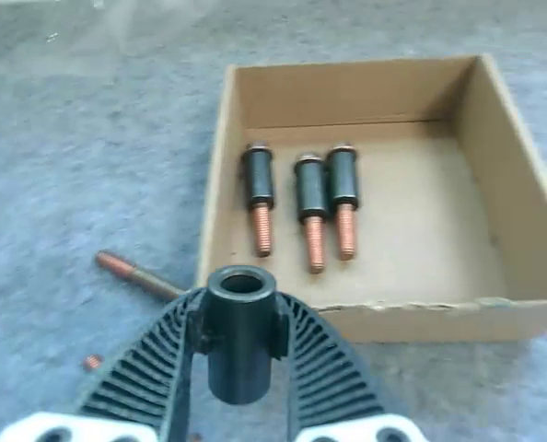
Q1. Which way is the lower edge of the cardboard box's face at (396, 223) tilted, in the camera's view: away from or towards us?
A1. towards us

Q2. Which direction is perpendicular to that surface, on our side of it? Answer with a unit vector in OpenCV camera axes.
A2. (-0.05, -0.56, -0.83)

